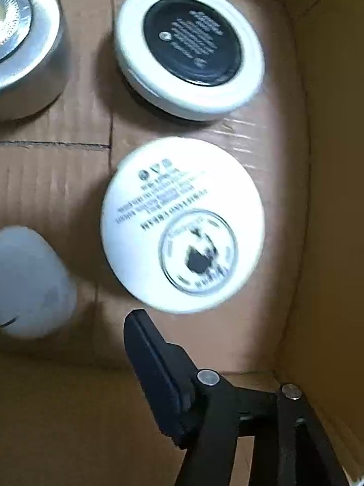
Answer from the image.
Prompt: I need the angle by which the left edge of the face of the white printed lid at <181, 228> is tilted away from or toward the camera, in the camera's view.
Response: toward the camera by 13°

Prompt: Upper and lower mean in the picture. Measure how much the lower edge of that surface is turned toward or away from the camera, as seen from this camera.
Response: away from the camera by 5°

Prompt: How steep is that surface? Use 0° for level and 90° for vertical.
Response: 2°

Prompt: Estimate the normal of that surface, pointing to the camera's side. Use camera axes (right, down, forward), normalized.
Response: x=0.22, y=0.13, z=-0.97

